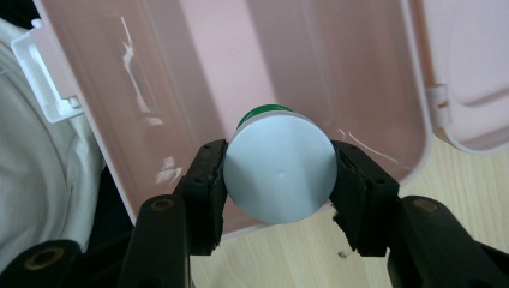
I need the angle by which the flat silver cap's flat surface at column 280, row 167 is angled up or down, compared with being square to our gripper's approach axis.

up by 6 deg

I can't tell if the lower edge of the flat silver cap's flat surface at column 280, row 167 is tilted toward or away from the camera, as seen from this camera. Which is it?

away

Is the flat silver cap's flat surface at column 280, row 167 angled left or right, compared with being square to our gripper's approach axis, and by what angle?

0 deg

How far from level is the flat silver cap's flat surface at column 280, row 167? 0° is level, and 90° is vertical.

1 deg

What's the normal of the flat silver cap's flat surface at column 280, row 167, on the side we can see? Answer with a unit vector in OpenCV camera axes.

(0.00, 0.22, -0.98)

